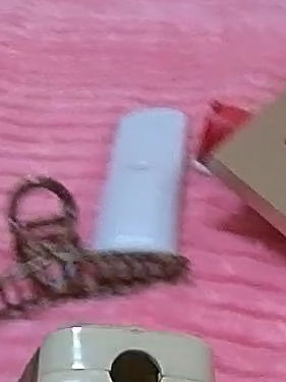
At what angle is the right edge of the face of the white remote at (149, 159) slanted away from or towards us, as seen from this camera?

7 degrees towards us

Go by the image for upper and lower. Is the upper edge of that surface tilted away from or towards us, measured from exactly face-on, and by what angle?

63 degrees away from us

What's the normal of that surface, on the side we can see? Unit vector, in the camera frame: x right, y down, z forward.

(-0.06, -0.87, -0.48)

